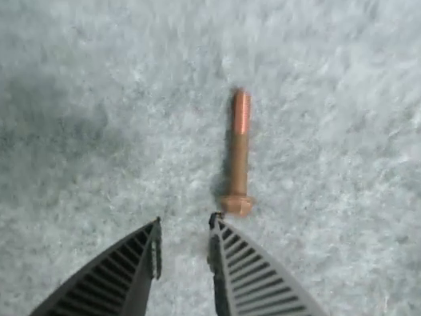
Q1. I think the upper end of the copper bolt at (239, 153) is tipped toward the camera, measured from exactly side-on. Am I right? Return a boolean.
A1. False

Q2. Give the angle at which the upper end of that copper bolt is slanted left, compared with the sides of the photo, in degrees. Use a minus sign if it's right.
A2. -3

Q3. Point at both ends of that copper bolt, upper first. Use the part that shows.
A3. (243, 89) and (236, 215)

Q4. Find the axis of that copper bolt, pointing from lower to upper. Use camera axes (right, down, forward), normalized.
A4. (0.07, -0.96, 0.28)

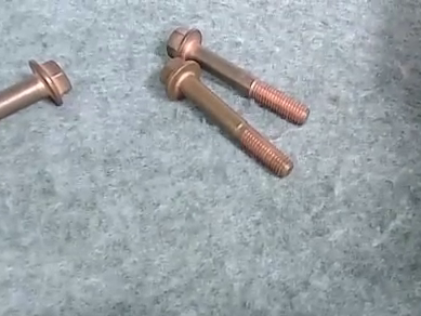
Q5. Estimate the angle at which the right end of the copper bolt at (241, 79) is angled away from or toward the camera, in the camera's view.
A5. Toward the camera by 18 degrees.

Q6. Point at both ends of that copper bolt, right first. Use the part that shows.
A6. (305, 120) and (170, 34)

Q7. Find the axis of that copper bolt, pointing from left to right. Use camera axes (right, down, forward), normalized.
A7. (0.82, 0.51, -0.27)

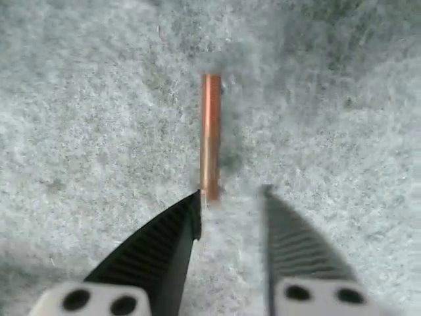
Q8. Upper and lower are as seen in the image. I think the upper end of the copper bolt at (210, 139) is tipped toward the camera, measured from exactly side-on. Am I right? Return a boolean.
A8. True

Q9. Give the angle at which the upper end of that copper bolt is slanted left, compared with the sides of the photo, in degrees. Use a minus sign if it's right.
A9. -1

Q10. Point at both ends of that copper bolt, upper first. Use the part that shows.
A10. (211, 74) and (209, 203)

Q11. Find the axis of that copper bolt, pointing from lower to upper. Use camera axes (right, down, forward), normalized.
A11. (0.01, -0.90, -0.44)

